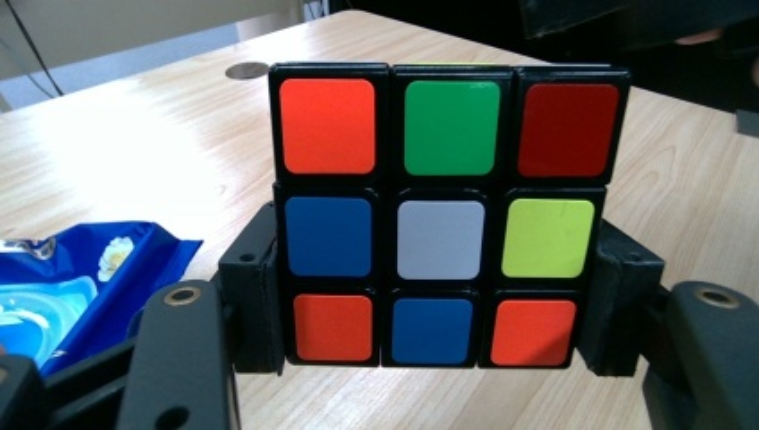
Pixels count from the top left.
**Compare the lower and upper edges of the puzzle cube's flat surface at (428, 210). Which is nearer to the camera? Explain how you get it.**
Normal (right, down, forward): [-0.03, 0.33, -0.94]
Result: Upper.

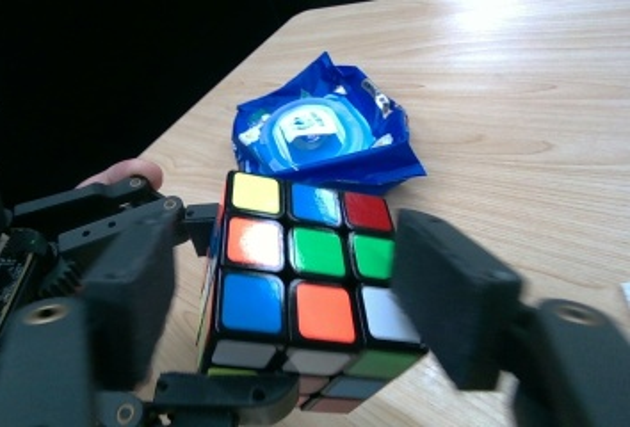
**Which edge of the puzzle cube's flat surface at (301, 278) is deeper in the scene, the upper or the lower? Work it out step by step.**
Normal (right, down, forward): [0.30, -0.62, -0.72]
Result: Upper.

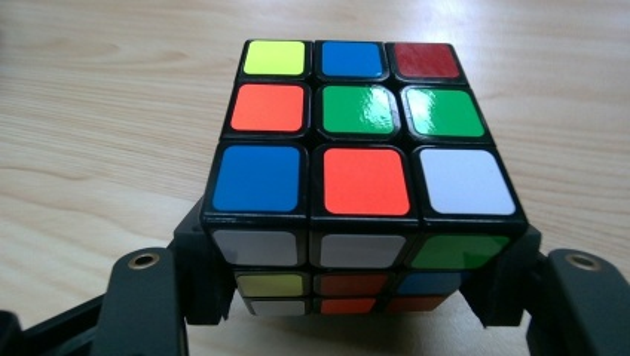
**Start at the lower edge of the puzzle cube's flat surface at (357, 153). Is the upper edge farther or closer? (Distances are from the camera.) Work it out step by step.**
Normal (right, down, forward): [0.03, -0.55, -0.83]
Result: Farther.

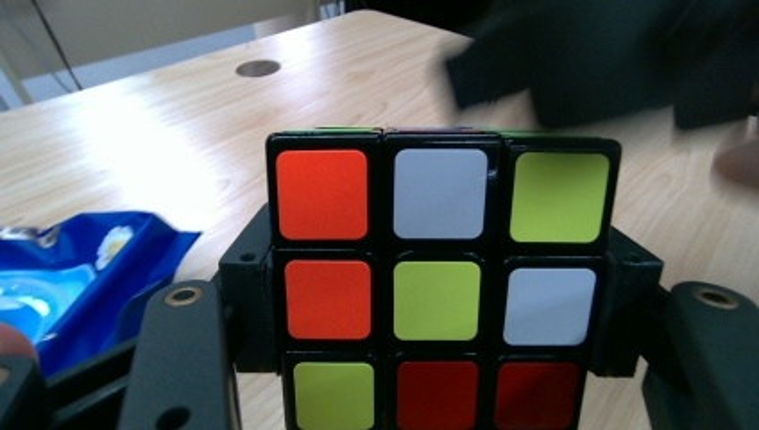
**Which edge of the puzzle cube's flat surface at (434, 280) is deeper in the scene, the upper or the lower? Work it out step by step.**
Normal (right, down, forward): [-0.03, 0.17, -0.98]
Result: Lower.

